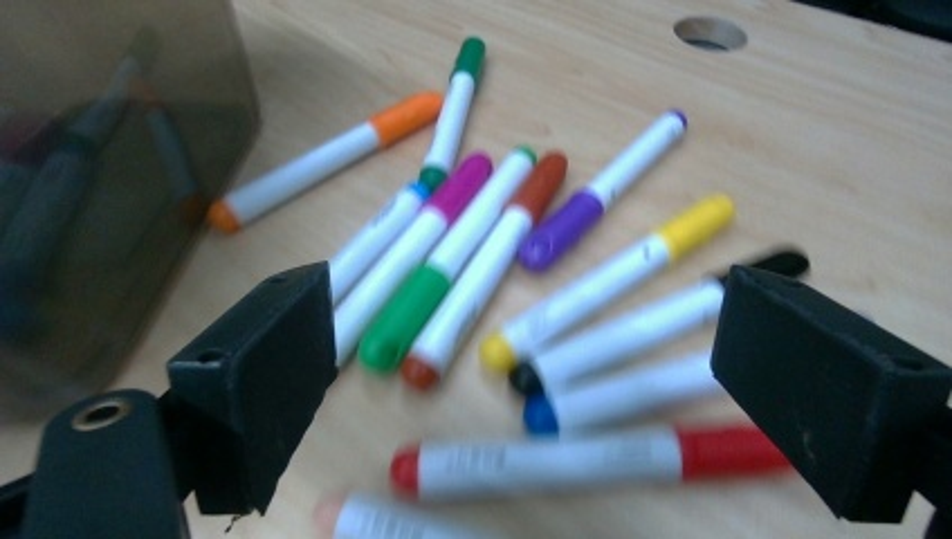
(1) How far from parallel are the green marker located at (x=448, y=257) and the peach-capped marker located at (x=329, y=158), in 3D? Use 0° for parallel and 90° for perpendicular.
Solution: 18°.
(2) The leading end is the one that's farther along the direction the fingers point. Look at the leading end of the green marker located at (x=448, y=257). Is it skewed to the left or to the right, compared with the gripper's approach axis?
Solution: To the right.
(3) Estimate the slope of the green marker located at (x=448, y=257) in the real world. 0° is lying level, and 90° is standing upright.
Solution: 1°.
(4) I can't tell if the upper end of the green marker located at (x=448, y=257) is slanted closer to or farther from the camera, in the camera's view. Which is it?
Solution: Farther from the camera.
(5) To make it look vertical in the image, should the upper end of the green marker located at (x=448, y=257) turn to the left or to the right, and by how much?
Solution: Turn it 36° to the left.
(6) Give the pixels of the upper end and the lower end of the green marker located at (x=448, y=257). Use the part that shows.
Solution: (x=529, y=148) and (x=367, y=367)
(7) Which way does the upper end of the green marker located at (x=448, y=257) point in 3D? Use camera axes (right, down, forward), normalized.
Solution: (0.47, -0.69, 0.55)
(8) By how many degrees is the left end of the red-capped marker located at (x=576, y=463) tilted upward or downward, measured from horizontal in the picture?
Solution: 5° downward.
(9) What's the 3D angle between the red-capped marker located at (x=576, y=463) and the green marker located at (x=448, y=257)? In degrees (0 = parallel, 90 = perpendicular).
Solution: 58°.
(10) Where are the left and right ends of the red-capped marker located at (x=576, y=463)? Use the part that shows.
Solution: (x=391, y=479) and (x=782, y=445)
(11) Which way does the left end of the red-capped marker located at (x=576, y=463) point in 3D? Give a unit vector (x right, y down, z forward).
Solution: (-1.00, 0.08, -0.01)
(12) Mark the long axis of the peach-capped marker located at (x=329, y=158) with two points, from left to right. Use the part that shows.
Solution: (x=210, y=224) and (x=440, y=96)
